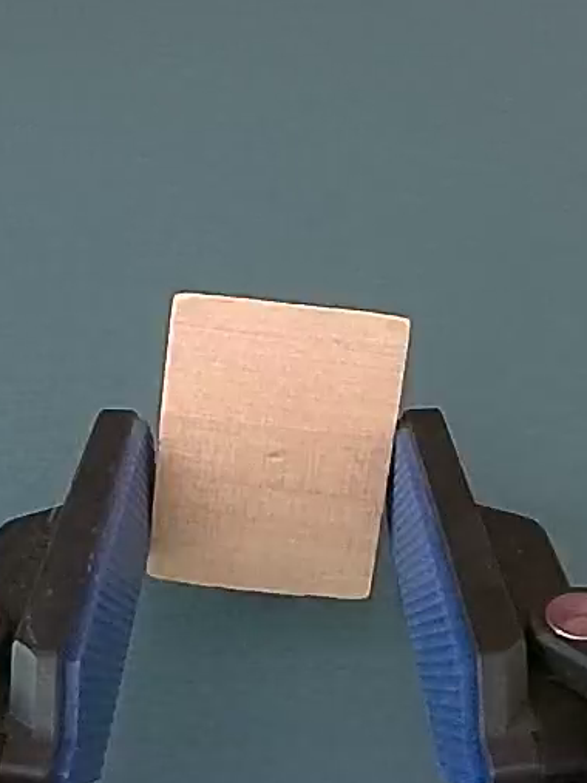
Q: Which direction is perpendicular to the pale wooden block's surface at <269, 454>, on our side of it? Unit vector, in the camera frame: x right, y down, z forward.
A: (-0.03, 0.27, -0.96)
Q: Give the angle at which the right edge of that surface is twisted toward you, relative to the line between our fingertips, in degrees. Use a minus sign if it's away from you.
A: 4
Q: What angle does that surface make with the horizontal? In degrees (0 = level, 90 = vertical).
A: 46°.
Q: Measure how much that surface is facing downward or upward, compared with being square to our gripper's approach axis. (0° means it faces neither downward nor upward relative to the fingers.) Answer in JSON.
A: {"direction": "up", "degrees": 12}
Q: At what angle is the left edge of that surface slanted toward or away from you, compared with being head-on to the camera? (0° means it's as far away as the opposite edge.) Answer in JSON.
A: {"direction": "away", "degrees": 4}
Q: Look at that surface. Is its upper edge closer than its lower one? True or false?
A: True.
